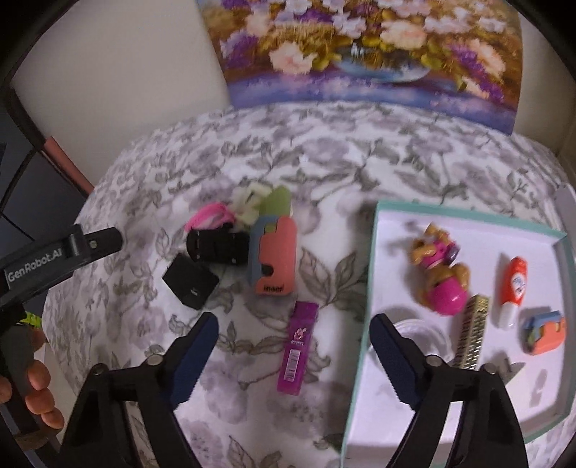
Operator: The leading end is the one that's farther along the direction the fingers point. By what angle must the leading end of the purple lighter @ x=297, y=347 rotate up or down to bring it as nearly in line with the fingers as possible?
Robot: Turn it down by 50°.
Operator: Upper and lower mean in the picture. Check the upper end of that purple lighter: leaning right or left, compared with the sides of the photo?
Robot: Right.
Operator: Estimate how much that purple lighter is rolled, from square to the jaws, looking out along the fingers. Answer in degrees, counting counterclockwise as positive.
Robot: -14
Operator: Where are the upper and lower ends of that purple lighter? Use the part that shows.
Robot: x=305, y=301 and x=287, y=393
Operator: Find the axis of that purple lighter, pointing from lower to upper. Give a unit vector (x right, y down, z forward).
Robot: (0.19, -0.85, 0.49)
